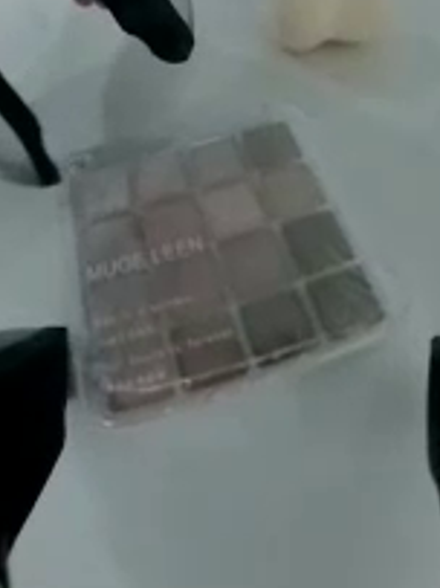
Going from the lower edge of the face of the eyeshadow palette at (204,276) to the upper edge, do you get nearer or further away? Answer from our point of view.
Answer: further away
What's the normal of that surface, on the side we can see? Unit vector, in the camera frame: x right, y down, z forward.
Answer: x=-0.10, y=-0.31, z=-0.95
